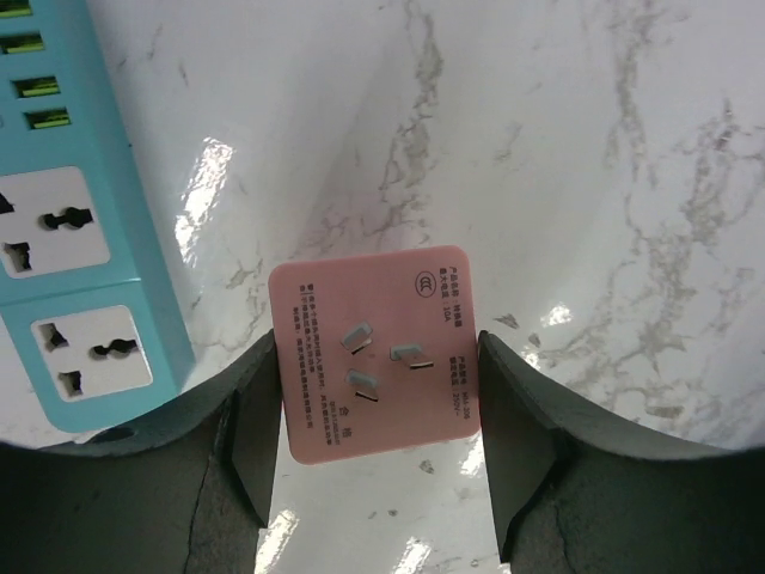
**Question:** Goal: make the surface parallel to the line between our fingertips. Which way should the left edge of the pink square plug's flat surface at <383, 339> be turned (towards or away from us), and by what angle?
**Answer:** turn it away from us by 10°

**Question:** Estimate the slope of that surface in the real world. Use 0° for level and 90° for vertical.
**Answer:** 14°

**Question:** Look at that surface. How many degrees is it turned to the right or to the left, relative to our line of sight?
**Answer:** right by 9°

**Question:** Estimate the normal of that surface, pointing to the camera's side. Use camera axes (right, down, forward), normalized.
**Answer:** (0.16, 0.05, -0.99)

